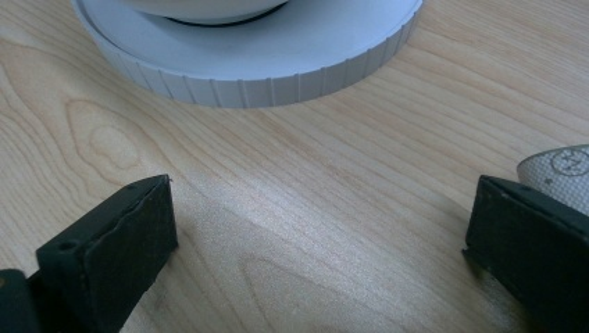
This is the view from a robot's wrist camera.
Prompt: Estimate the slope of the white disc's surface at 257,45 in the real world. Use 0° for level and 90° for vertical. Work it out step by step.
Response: Normal (right, down, forward): [-0.02, -0.44, -0.90]
Up: [-0.01, -0.45, -0.89]
Result: 1°

